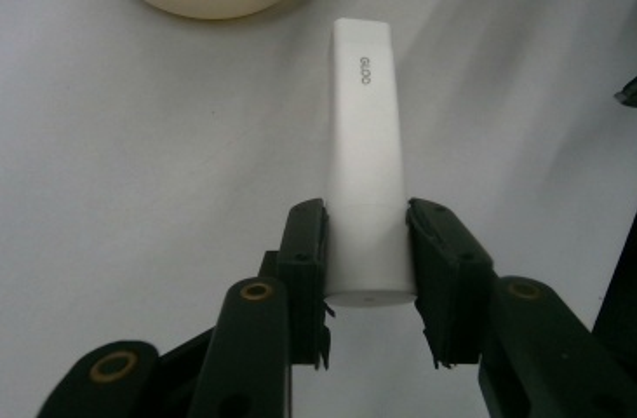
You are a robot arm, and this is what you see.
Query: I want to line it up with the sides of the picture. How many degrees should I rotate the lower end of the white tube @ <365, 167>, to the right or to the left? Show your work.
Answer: Ends: lower <369, 305>; upper <362, 18>
Result: Turn it left by 1 degree
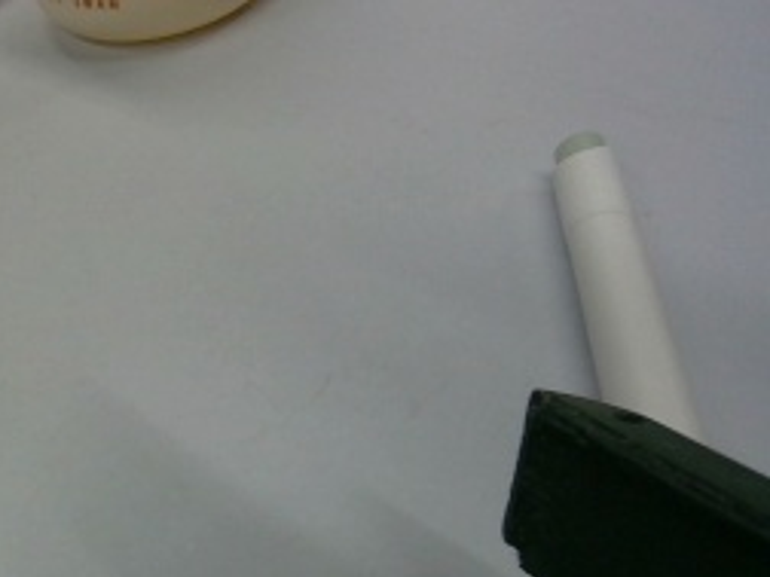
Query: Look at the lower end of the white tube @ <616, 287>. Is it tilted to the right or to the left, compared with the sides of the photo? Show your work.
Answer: Ends: lower <662, 442>; upper <571, 136>
Result: Right
